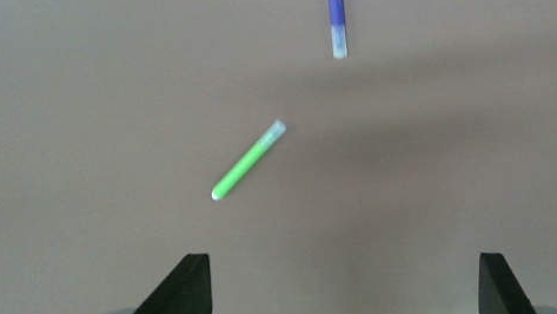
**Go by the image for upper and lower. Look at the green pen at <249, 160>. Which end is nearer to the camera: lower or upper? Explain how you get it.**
Ends: upper <283, 123>; lower <213, 199>
Axis, lower to upper (right, down, forward): [0.61, -0.66, -0.45]
Result: The upper end

